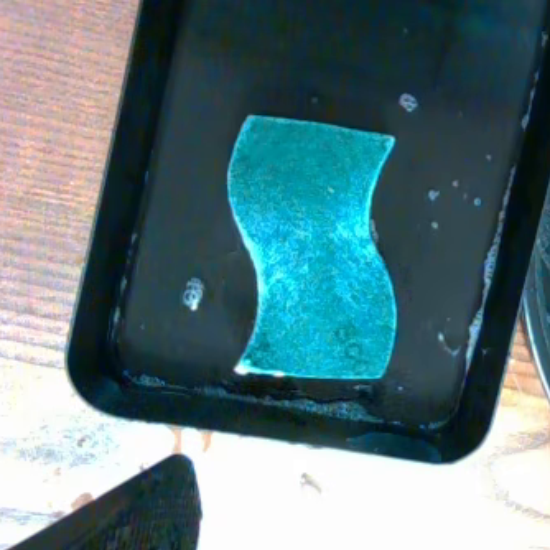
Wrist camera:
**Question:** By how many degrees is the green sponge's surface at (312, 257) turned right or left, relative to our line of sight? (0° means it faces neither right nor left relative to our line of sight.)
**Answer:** Right by 4 degrees

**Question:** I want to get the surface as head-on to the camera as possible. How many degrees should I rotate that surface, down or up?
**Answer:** Turn it up by 2 degrees

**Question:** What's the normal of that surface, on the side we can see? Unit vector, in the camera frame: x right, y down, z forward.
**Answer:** x=0.00, y=0.06, z=-1.00

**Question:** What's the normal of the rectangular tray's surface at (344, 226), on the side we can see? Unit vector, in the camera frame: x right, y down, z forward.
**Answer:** x=0.01, y=0.05, z=-1.00

